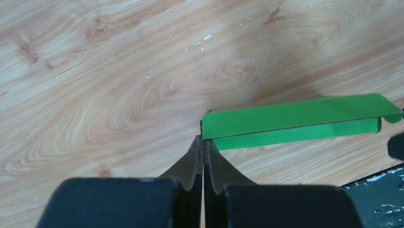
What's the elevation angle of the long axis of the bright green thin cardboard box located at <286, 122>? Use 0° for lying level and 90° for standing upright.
0°
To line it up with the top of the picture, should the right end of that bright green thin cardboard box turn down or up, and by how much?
turn it 6° down
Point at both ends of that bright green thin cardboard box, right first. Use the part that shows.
<402, 109> and <201, 132>
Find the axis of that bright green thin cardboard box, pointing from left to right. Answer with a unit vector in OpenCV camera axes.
[0.99, -0.11, -0.08]
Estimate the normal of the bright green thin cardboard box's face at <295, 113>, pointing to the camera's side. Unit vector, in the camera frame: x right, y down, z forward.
[-0.16, -0.67, -0.73]
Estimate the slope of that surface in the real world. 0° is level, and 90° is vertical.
46°
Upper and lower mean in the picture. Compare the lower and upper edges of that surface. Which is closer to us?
the lower edge
